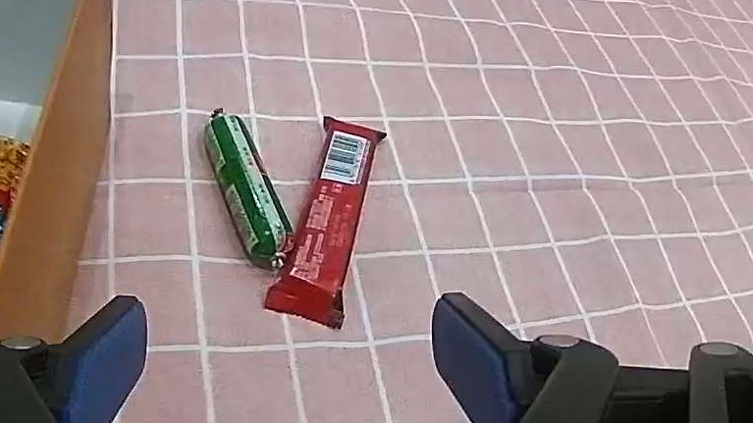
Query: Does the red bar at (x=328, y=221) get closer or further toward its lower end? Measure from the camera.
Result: closer
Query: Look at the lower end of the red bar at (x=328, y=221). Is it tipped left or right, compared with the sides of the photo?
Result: left
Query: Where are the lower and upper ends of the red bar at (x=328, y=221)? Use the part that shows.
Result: (x=299, y=320) and (x=355, y=122)
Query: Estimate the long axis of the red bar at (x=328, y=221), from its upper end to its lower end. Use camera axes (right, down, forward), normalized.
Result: x=-0.17, y=0.77, z=-0.62
